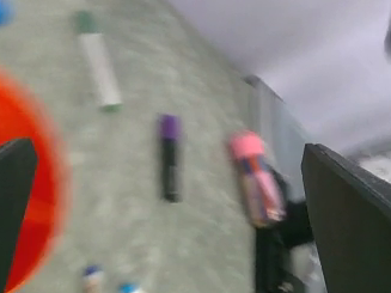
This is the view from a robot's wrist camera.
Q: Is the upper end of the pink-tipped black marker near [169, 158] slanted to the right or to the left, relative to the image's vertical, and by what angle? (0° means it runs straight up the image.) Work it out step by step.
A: Ends: upper [169, 115]; lower [170, 201]
Result: 0°
